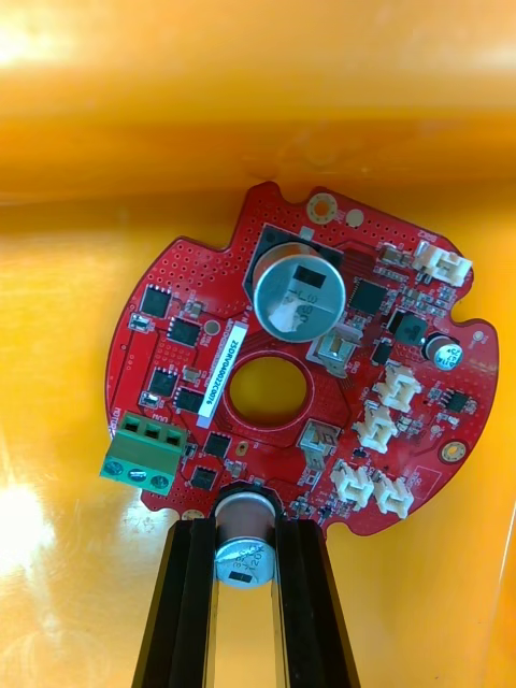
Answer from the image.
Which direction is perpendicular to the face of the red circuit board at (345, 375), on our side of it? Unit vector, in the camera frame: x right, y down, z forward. (0.12, 0.32, -0.94)
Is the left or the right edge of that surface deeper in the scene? The right edge.
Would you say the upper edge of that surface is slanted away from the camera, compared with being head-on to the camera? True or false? False.
